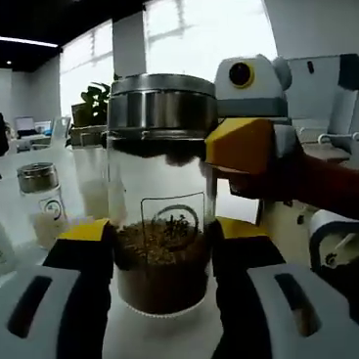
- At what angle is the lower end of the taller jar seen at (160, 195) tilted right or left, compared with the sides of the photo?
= 1° right
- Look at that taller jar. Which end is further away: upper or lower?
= lower
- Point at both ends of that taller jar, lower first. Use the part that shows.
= (161, 314) and (159, 74)
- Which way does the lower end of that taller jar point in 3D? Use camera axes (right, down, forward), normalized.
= x=0.00, y=0.98, z=0.20
